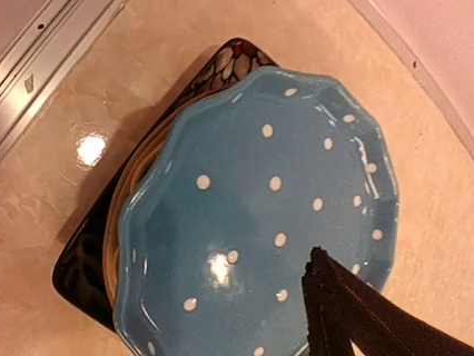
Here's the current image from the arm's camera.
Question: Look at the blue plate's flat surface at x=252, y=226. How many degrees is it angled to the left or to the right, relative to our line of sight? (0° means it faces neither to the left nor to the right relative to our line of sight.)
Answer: right by 36°

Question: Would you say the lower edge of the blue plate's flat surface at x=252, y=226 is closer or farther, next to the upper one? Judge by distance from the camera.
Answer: farther

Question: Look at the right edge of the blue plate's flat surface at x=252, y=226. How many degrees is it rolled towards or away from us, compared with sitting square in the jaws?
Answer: away by 19°

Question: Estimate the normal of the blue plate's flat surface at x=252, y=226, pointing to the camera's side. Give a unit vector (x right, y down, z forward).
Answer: [0.55, 0.10, -0.83]

